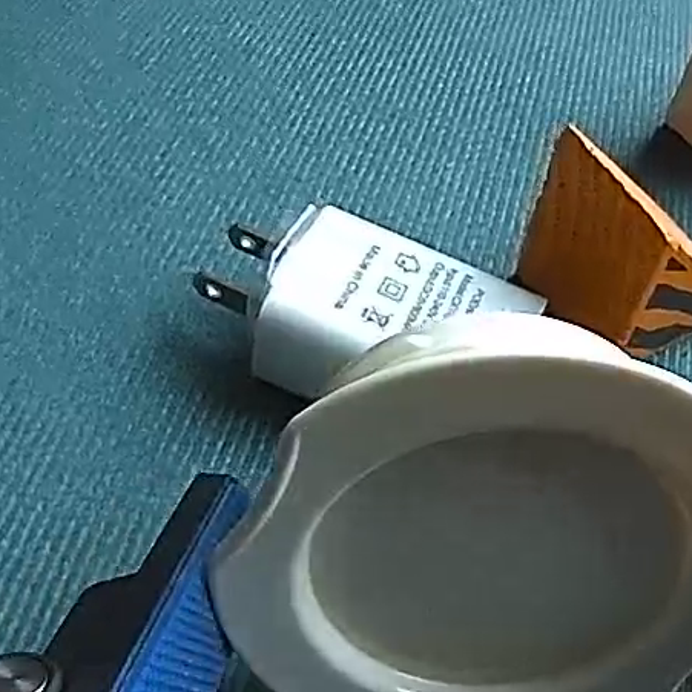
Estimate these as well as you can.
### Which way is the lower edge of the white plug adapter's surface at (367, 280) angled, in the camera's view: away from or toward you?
Toward me

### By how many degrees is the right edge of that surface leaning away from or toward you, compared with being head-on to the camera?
10 degrees away from me

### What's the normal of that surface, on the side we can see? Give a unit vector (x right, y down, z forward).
[0.12, -0.54, -0.83]

